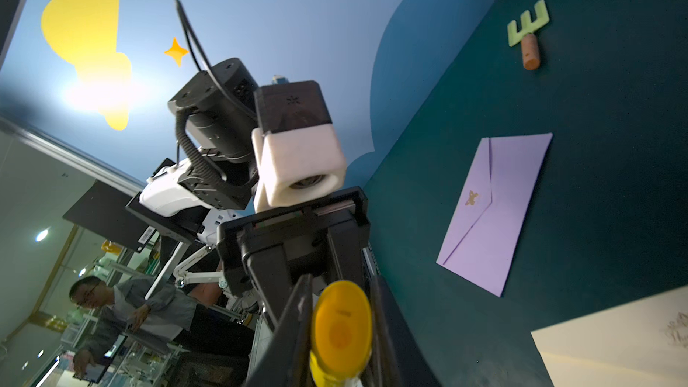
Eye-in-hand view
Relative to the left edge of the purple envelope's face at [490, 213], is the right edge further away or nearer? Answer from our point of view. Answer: nearer
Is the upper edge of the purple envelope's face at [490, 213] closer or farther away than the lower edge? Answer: farther away
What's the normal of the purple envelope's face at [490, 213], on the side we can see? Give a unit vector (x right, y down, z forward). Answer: (-0.80, -0.47, -0.38)
